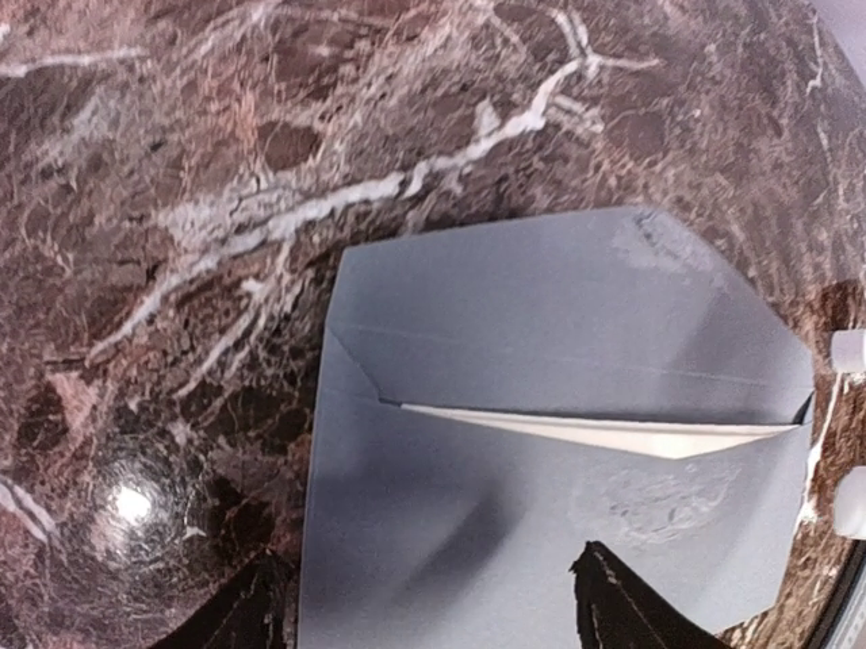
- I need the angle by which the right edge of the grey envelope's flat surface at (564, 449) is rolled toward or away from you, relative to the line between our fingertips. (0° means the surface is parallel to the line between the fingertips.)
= away from me by 17°
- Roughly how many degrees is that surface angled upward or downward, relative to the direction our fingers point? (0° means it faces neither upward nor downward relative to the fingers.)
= upward by 30°
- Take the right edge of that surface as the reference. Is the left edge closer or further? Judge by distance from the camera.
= closer
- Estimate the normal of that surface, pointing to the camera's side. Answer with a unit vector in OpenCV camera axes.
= x=0.30, y=-0.11, z=-0.95
